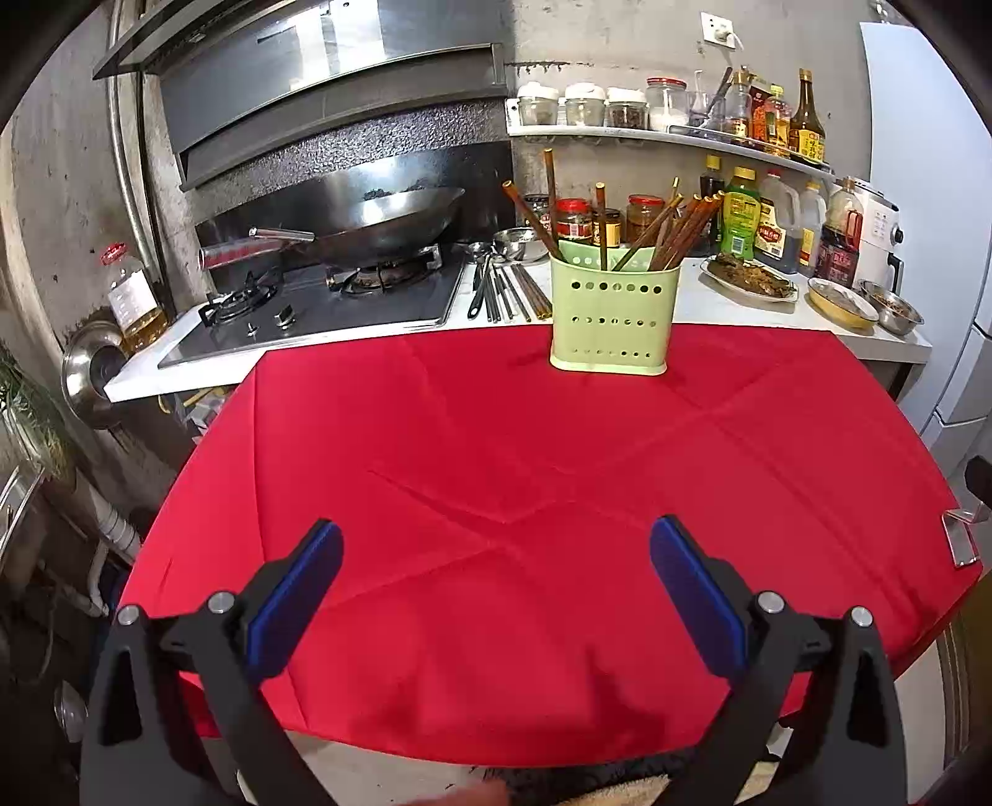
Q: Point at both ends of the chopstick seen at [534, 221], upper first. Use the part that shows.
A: [504, 182] and [562, 262]
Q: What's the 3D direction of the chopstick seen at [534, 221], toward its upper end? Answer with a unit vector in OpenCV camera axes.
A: (-0.55, -0.39, -0.74)
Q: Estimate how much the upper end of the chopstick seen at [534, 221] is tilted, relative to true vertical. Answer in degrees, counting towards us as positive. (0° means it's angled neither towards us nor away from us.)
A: 23
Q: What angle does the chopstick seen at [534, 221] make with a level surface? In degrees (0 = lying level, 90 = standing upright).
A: 55°.
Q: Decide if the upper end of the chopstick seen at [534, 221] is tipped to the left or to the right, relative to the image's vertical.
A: To the left.
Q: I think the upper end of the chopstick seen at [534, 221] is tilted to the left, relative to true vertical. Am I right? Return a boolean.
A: True
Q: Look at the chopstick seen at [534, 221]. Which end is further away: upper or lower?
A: The lower end.
